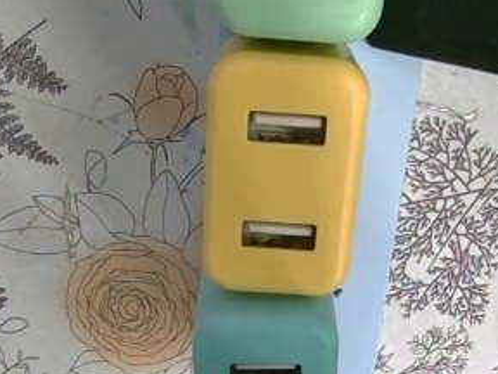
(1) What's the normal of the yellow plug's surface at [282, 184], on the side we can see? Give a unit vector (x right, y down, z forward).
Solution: (-0.04, 0.28, -0.96)
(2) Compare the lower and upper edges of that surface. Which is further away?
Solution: Lower.
